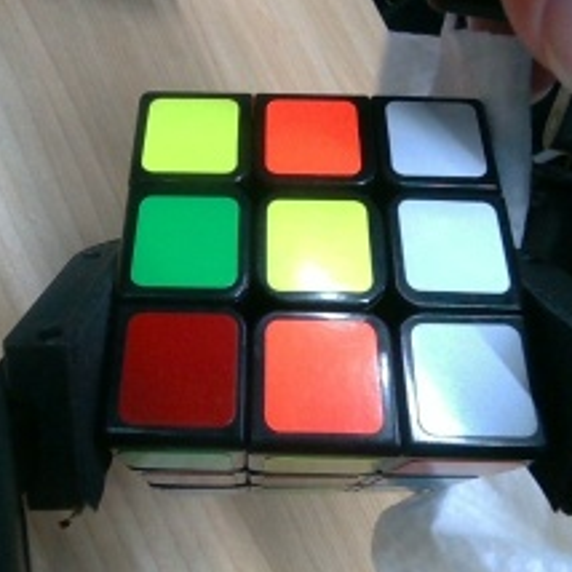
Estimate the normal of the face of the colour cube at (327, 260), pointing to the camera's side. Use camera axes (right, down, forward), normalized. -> (0.06, -0.40, -0.91)
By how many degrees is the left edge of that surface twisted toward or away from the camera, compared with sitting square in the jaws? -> 1° away
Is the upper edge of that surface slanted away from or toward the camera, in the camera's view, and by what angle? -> 26° away
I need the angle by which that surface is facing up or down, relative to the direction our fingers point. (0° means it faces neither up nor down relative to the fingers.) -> 44° up
